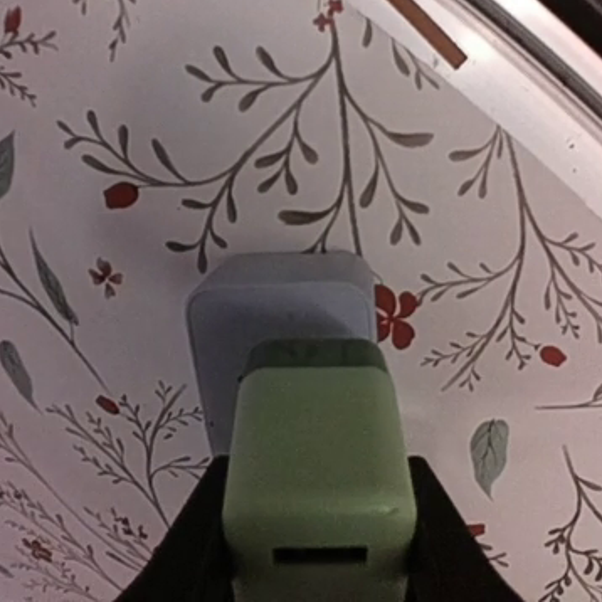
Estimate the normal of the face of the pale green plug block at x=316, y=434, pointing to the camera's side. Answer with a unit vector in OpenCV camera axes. [-0.07, -0.88, -0.47]
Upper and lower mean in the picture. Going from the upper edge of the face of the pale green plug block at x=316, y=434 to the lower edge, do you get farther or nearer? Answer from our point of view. Nearer
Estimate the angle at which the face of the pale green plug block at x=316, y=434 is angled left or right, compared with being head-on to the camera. 5 degrees left
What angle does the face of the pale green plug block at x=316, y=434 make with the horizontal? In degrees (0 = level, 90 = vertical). 84 degrees
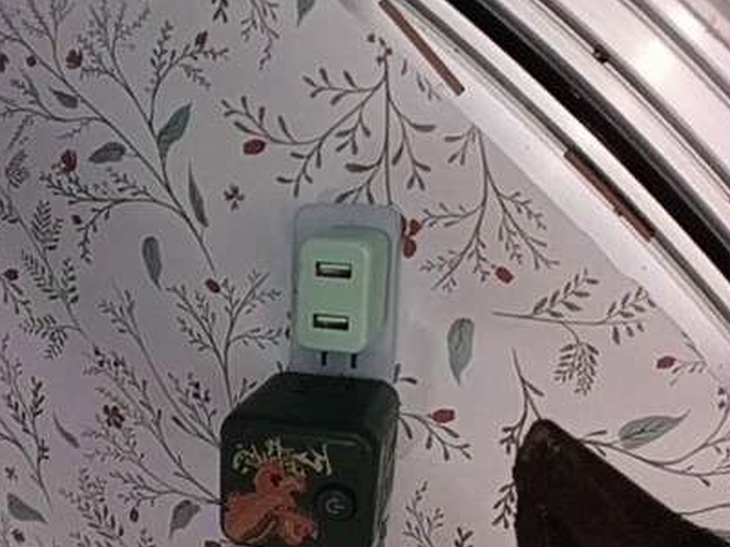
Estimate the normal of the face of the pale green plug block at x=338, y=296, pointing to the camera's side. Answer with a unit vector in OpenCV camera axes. [-0.14, 0.14, -0.98]
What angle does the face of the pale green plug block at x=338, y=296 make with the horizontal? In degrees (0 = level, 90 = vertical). 3 degrees
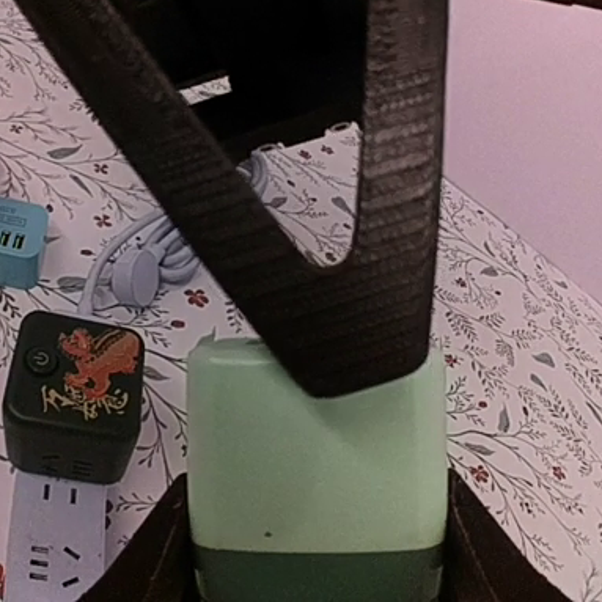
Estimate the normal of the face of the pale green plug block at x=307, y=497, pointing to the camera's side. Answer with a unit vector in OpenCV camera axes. [-0.06, 0.03, -1.00]
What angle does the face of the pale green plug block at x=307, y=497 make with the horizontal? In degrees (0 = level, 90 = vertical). 51 degrees
